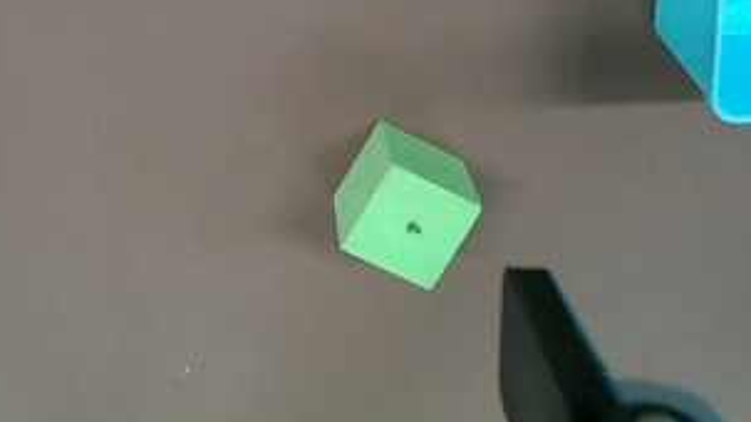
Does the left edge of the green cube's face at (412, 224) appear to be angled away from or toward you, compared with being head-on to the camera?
Toward.
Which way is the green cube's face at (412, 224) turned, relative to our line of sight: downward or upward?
Down.
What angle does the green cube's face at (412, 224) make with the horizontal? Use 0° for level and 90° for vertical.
1 degree.
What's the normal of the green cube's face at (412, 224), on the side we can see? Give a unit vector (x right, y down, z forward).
(0.11, 0.51, -0.85)
